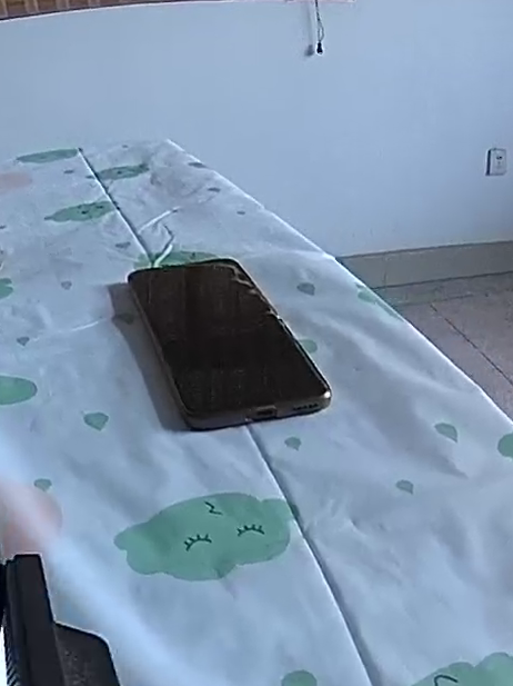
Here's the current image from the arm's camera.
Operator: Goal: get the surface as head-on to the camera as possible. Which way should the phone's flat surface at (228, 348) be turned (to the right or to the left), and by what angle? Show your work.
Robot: Normal (right, down, forward): [0.03, -0.85, -0.52]
Result: Turn it 1 degree to the left.
